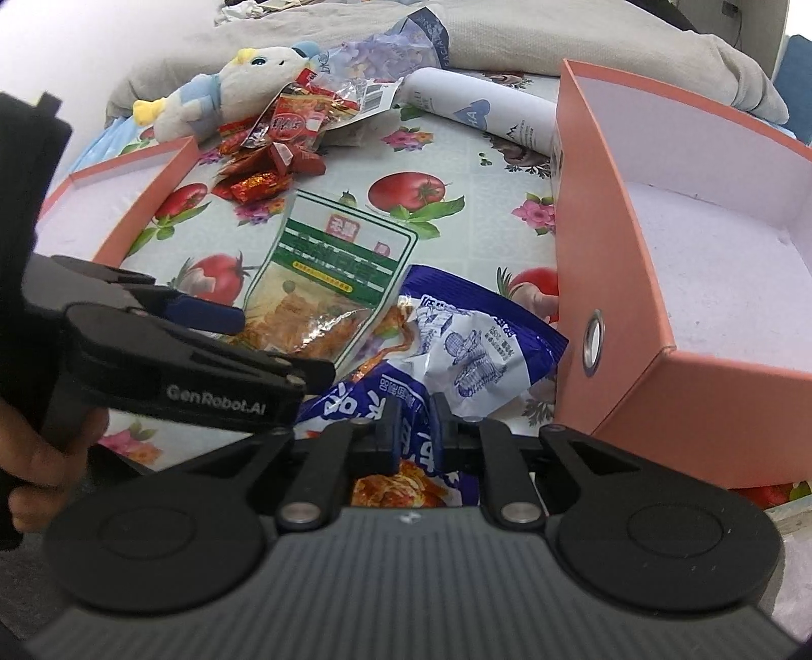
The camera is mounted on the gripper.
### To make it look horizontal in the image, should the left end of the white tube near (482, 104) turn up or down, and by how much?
Turn it down by 19°.

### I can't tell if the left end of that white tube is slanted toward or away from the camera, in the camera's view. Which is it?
Away.

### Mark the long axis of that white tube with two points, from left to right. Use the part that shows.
(403, 81) and (558, 134)

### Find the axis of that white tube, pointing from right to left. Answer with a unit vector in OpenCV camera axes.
(-0.71, -0.57, 0.42)

